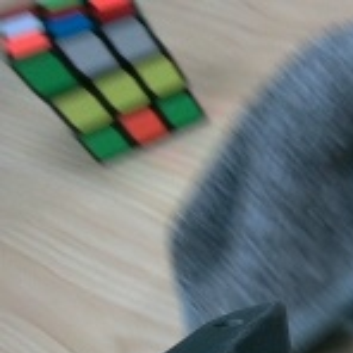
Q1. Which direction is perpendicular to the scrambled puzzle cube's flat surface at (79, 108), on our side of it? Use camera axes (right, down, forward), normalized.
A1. (0.18, 0.44, -0.88)

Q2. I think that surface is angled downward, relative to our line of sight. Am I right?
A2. Yes

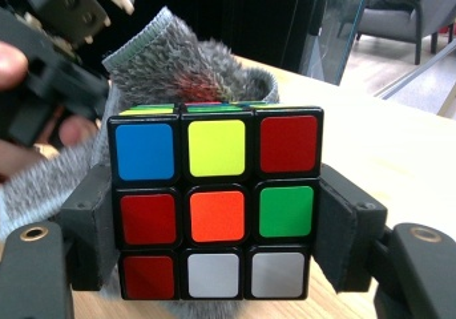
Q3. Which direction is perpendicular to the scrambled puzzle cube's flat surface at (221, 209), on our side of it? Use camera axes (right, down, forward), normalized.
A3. (0.15, 0.19, -0.97)

